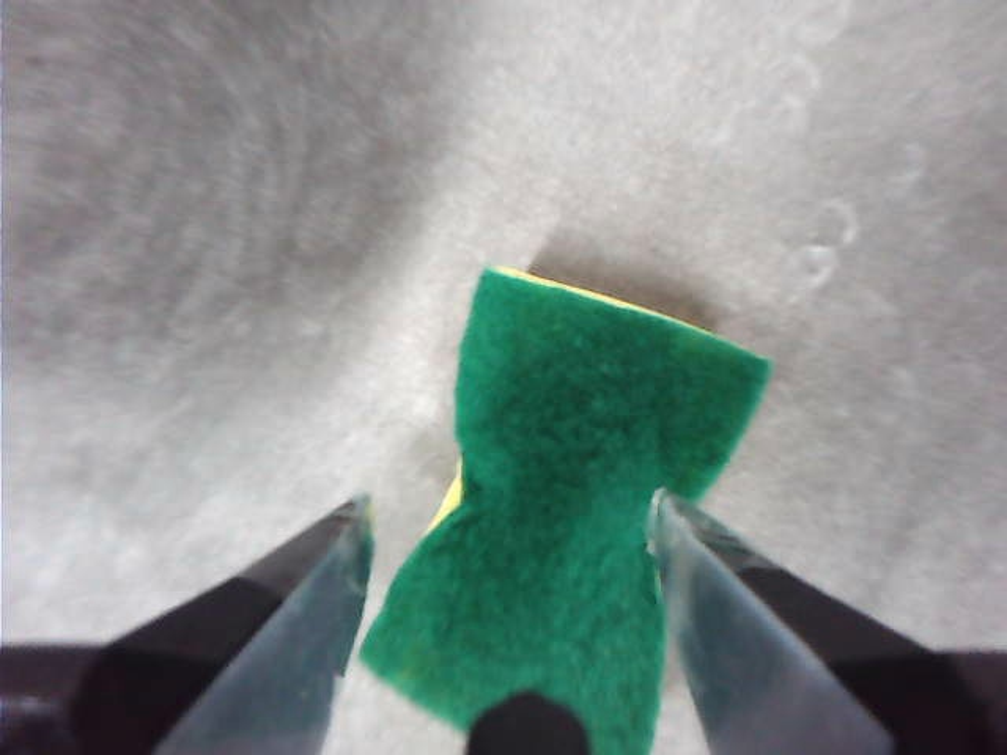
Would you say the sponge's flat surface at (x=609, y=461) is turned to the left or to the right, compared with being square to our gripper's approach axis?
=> left
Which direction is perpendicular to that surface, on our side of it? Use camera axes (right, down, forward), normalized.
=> x=-0.20, y=0.01, z=-0.98
